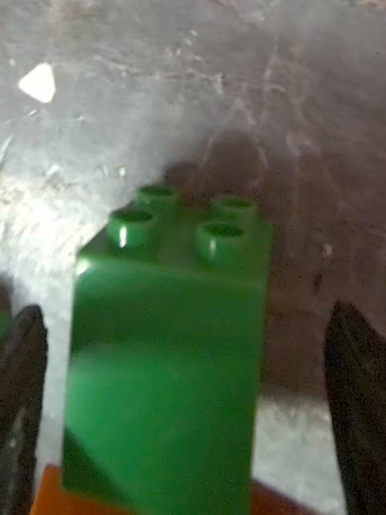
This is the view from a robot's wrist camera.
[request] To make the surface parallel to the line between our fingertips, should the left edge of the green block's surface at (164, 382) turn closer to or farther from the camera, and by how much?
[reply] turn it closer to the camera by 12°
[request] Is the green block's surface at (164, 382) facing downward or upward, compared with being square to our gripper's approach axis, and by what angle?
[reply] upward by 27°
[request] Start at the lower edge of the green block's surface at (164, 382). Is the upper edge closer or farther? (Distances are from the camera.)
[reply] closer
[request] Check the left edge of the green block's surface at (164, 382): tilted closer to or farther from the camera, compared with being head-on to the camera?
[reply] farther from the camera
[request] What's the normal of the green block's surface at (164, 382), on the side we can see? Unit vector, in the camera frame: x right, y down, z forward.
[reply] x=-0.17, y=0.34, z=-0.92
